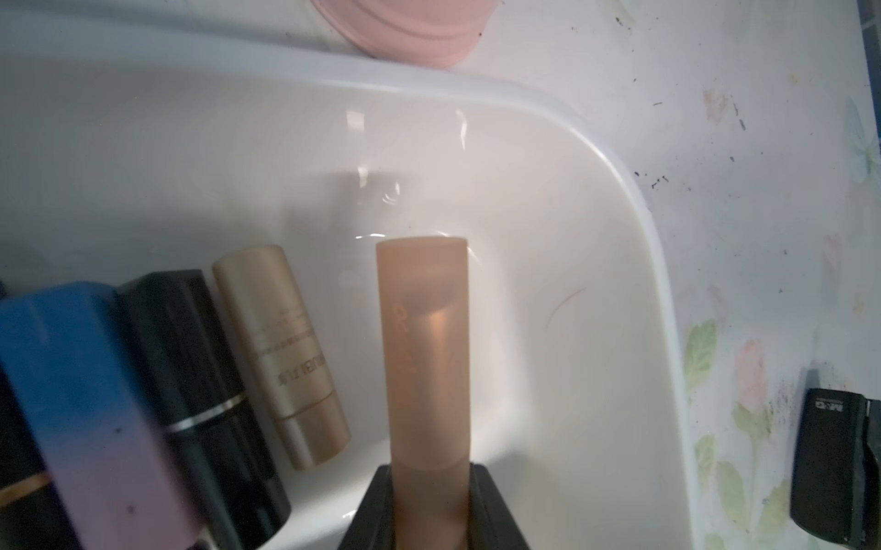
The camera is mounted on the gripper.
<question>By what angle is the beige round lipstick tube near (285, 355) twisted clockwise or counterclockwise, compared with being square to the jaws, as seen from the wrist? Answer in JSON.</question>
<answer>{"direction": "counterclockwise", "degrees": 22}</answer>
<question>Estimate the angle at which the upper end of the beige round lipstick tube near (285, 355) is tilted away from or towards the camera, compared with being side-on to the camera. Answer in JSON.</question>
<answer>{"direction": "towards", "degrees": 5}</answer>
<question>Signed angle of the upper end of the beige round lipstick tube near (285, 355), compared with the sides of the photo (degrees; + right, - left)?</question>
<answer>-22</answer>
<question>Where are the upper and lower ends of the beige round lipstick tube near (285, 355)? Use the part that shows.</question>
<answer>(243, 249) and (327, 460)</answer>
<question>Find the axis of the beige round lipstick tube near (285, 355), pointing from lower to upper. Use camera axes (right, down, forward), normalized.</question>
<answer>(-0.36, -0.93, -0.04)</answer>
